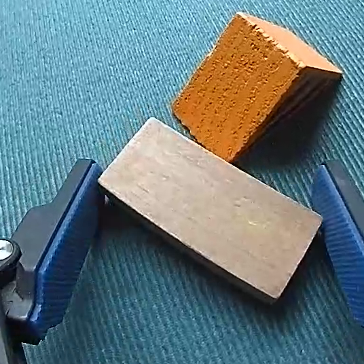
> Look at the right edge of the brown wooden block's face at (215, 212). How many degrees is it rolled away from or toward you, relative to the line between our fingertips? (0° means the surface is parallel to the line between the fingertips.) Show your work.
Normal (right, down, forward): x=-0.05, y=-0.35, z=-0.94
Line between the fingertips: x=1.00, y=0.01, z=-0.04
Result: 1 deg toward me
